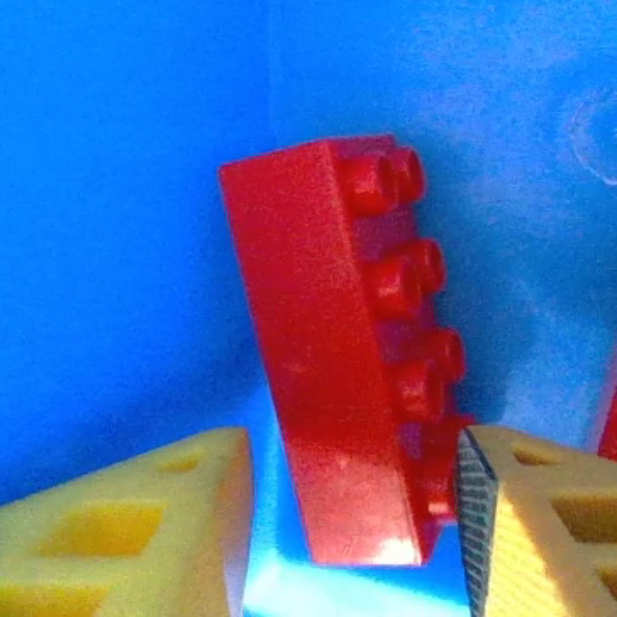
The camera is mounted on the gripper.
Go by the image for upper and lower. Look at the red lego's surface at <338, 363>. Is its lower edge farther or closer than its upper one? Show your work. Normal (right, down, forward): [-0.42, 0.27, -0.87]
Result: Farther
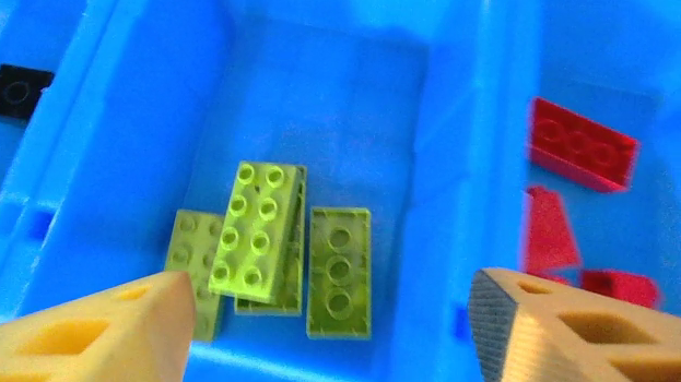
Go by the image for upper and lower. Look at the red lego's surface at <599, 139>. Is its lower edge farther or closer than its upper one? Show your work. Normal (right, down, forward): [0.05, -0.08, -1.00]
Result: Closer
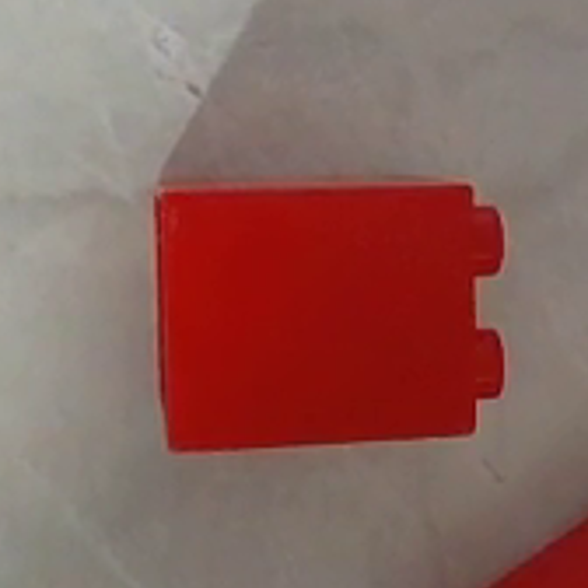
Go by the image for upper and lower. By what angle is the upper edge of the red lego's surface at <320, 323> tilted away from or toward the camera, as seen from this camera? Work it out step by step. Normal (right, down, forward): [0.12, 0.11, -0.99]
Result: 8 degrees toward
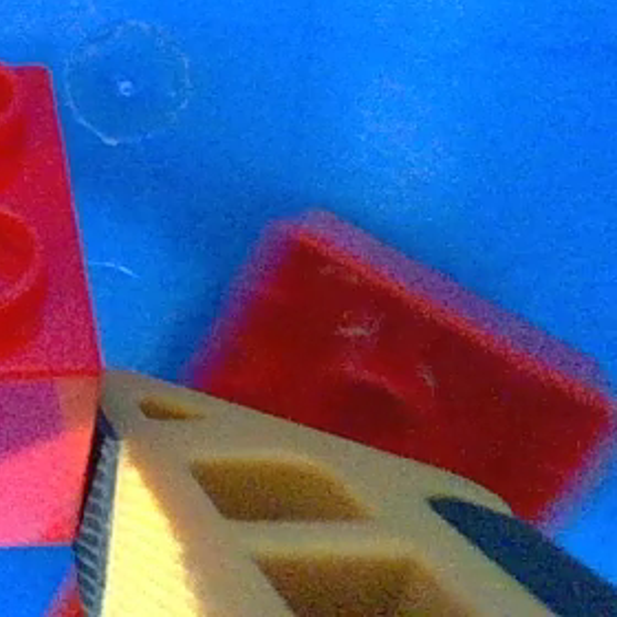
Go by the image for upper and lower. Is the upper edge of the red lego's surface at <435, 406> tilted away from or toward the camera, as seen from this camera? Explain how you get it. Normal (right, down, forward): [-0.07, 0.24, -0.97]
Result: Toward
